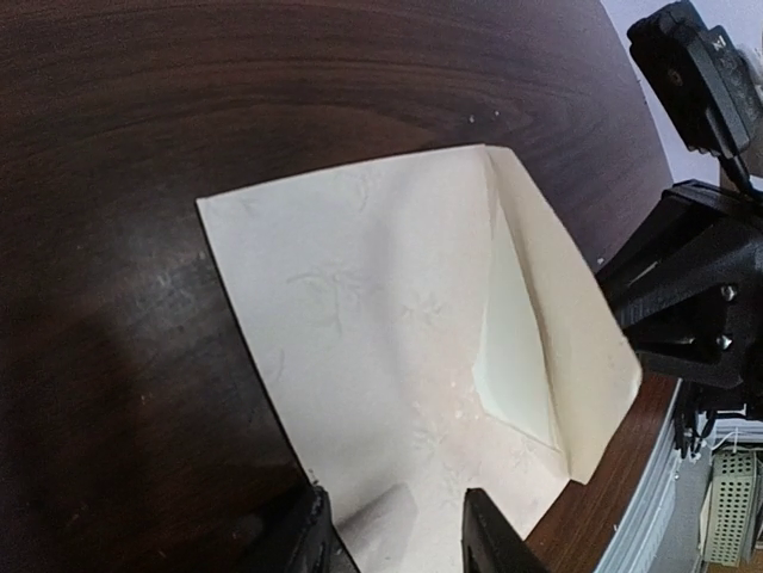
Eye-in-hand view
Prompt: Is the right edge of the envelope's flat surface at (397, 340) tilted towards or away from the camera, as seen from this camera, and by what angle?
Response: Away from the camera by 37°.

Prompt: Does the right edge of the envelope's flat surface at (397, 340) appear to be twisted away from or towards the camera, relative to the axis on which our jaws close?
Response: Away from the camera.

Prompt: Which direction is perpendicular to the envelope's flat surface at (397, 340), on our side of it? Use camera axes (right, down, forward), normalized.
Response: [0.57, -0.12, -0.81]

